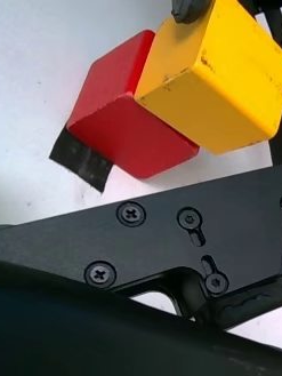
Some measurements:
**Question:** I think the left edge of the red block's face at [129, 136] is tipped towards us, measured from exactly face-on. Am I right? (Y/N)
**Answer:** N

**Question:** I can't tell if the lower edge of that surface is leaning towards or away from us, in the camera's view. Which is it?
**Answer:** Away from us.

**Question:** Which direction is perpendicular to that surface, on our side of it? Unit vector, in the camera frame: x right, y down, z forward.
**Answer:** [-0.25, 0.79, -0.56]

